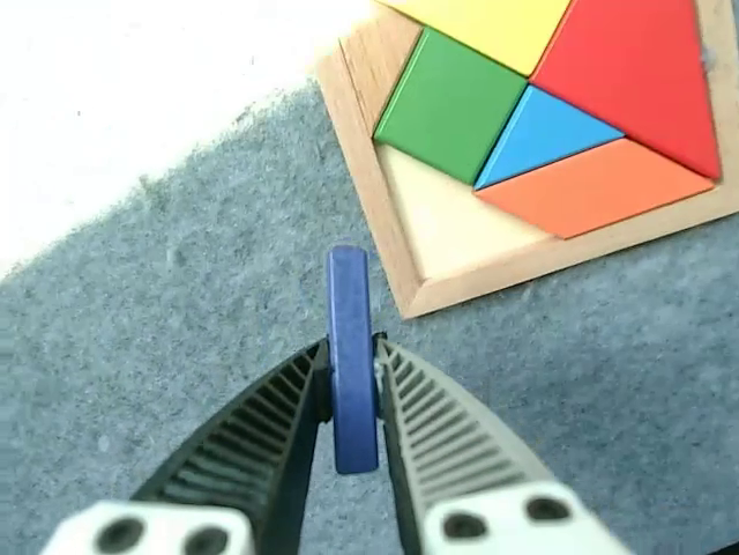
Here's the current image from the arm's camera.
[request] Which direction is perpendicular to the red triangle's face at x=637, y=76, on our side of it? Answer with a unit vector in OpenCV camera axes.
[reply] [-0.05, 0.30, -0.95]
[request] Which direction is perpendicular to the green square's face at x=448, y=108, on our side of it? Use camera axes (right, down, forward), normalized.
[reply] [-0.07, 0.30, -0.95]
